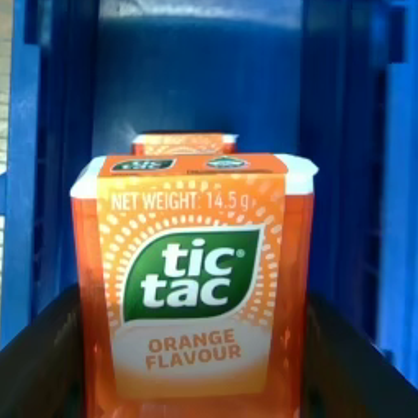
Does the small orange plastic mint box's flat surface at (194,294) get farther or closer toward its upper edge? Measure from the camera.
closer
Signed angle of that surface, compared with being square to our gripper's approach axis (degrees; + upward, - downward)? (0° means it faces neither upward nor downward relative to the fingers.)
20
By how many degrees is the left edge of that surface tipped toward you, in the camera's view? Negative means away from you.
4
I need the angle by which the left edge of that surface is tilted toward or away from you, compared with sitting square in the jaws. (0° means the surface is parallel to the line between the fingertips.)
toward by 6 degrees
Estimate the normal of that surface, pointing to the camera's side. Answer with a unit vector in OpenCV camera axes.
(0.09, 0.27, -0.96)
